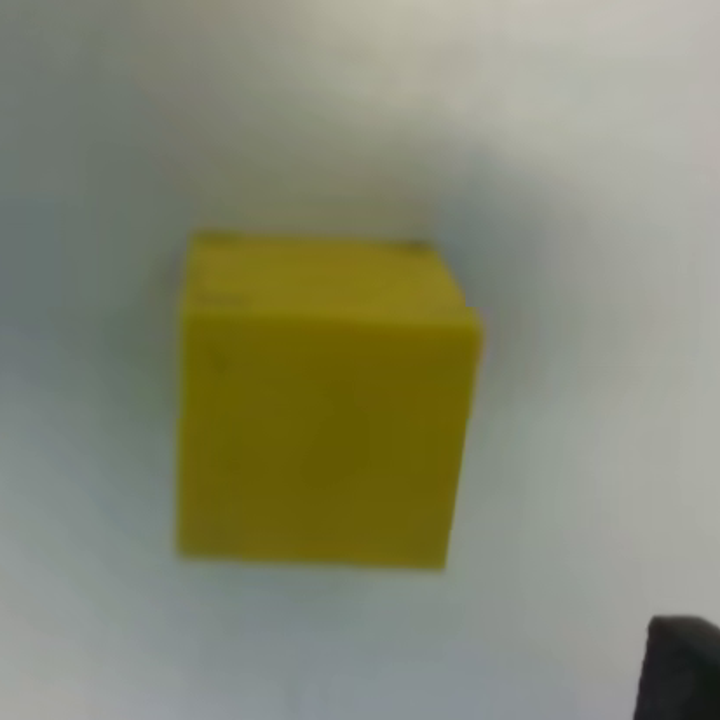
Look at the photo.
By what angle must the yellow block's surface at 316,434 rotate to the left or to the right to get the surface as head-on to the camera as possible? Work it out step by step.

Normal (right, down, forward): [0.09, 0.42, -0.90]
Result: turn it 4° to the left

